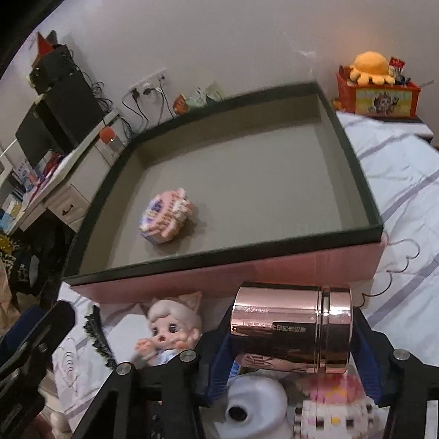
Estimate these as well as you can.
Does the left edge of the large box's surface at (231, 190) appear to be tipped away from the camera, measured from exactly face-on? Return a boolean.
True
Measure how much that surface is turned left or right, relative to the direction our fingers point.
12 degrees left.
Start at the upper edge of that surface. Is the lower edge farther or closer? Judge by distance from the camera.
Closer.
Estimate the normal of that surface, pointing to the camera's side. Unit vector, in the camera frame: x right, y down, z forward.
(-0.40, -0.59, -0.70)
